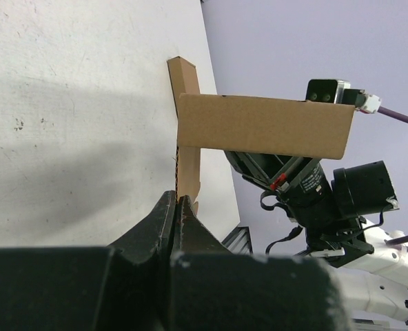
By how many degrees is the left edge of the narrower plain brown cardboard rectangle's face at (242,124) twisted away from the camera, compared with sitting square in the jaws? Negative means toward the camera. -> 6
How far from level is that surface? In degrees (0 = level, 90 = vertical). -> 73°
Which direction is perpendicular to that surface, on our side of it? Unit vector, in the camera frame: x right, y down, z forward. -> [-0.06, 0.17, -0.98]
